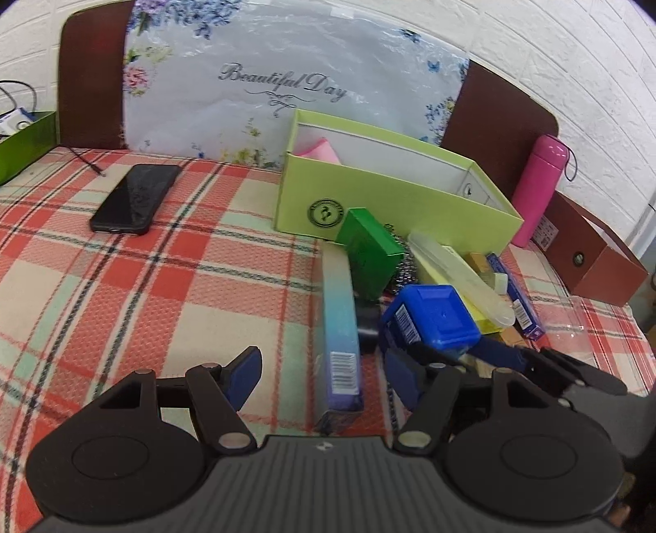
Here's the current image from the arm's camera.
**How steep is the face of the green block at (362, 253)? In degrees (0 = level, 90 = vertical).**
89 degrees

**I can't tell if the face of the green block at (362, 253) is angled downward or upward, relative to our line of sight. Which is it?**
Downward

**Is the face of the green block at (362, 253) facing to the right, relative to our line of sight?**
No

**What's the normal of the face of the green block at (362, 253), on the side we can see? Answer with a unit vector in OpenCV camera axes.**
(-0.82, 0.20, -0.53)

